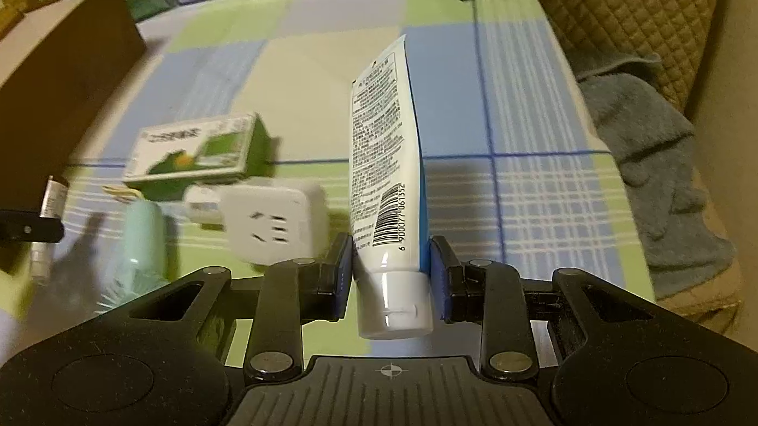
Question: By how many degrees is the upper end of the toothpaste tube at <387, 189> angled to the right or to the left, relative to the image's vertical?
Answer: left by 4 degrees

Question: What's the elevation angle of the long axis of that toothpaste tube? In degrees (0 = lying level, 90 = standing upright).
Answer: 3 degrees

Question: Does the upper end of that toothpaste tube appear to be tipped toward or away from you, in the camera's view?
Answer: away

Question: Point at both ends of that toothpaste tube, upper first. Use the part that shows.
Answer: <378, 38> and <397, 338>

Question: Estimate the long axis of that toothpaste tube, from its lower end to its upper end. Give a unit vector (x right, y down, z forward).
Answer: (-0.04, -0.87, 0.50)

